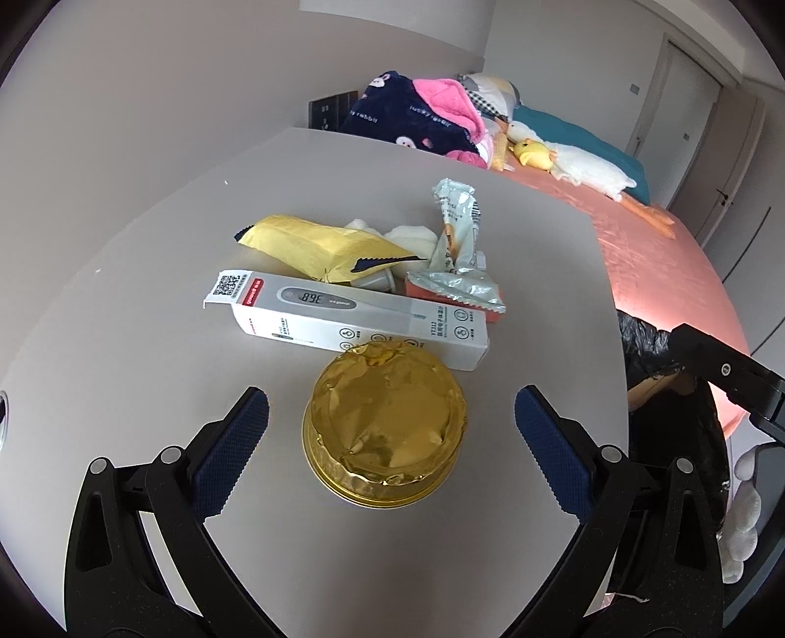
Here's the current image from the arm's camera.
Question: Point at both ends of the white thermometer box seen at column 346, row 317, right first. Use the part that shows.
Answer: column 489, row 334 and column 205, row 297

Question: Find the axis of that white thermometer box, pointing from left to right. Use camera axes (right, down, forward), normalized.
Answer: x=0.99, y=0.13, z=0.01

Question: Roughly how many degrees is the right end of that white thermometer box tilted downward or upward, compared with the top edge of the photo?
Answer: Downward by 7 degrees.

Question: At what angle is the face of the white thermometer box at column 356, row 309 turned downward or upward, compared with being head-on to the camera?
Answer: Upward by 36 degrees.

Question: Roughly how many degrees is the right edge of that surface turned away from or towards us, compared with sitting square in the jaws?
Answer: Away from us by 6 degrees.

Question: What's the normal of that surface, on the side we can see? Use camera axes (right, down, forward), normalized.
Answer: x=0.12, y=-0.56, z=-0.82

